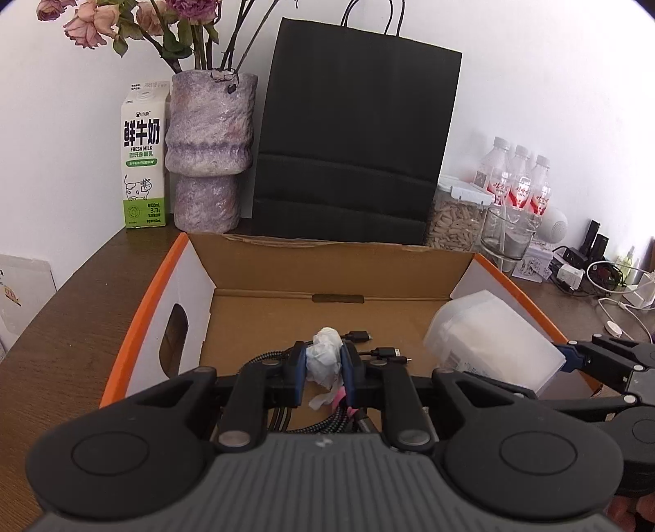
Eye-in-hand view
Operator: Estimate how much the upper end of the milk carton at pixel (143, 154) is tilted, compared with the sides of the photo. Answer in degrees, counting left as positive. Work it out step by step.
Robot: Ends: upper (146, 82); lower (146, 227)
Result: 0
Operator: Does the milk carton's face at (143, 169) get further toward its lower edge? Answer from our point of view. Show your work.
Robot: Normal (right, down, forward): x=0.34, y=0.47, z=-0.81
Result: Yes
